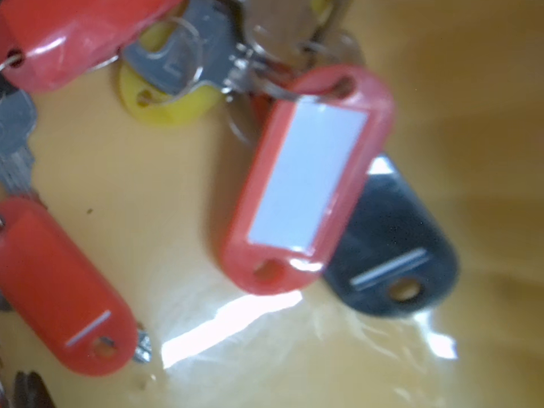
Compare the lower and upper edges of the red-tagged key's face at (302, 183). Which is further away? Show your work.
Normal (right, down, forward): [0.40, 0.33, -0.85]
Result: lower

